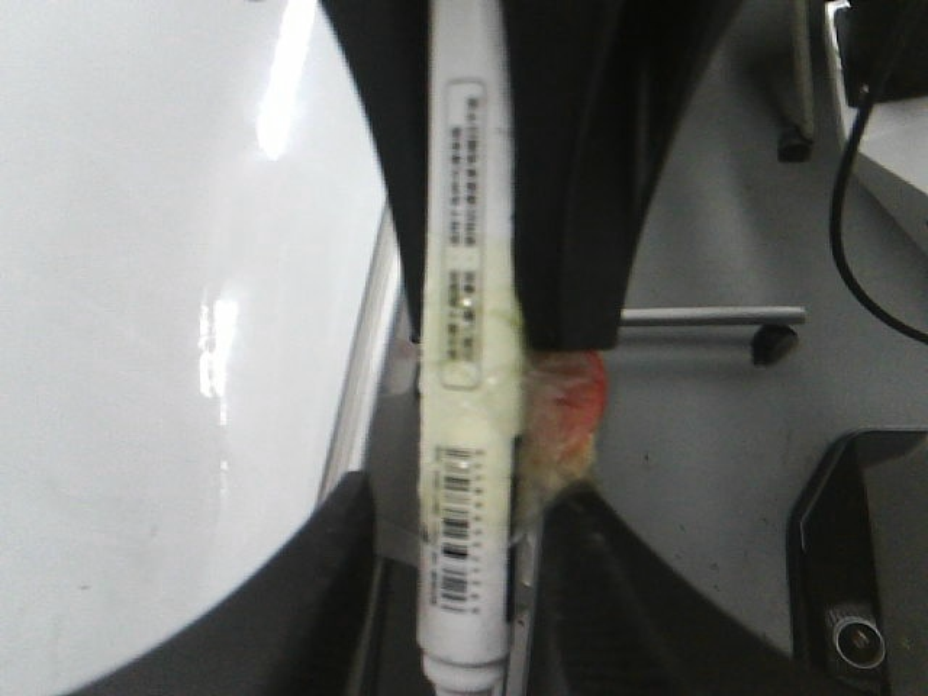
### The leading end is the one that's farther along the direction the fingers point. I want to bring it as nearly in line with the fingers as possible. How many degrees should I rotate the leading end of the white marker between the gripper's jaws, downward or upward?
turn it 73° down

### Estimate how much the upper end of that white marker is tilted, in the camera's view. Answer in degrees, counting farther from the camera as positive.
-6

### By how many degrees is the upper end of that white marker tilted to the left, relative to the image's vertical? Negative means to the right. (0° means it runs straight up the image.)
0

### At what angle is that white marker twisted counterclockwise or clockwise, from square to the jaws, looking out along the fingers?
2° CCW

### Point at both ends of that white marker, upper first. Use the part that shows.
(471, 0) and (467, 695)

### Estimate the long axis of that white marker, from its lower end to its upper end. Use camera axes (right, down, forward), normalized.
x=0.01, y=-1.00, z=-0.09

